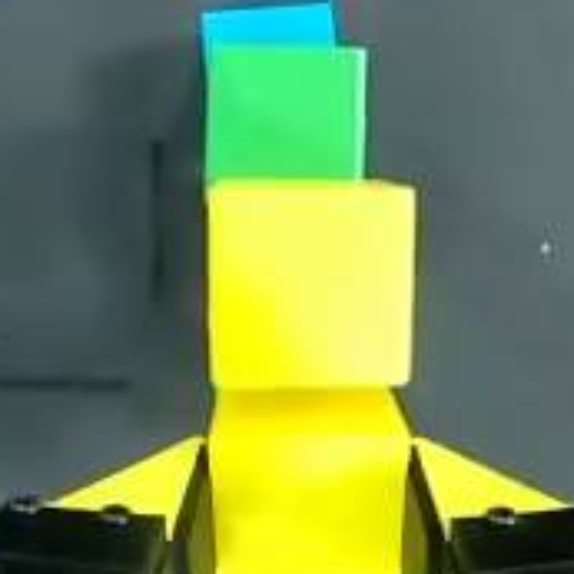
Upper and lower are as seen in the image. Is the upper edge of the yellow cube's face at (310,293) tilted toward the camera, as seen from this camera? Yes.
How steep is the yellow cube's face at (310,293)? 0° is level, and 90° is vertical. 4°.
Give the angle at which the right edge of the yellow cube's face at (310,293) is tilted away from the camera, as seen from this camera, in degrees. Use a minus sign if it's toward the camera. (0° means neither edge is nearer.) 2
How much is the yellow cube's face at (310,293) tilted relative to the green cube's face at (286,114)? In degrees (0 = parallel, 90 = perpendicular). 4°.
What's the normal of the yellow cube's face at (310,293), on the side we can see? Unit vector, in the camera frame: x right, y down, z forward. x=0.01, y=0.23, z=-0.97
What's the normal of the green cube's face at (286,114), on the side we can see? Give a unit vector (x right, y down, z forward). x=0.05, y=0.18, z=-0.98
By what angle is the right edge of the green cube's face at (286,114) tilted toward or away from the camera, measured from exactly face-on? Away by 3°.
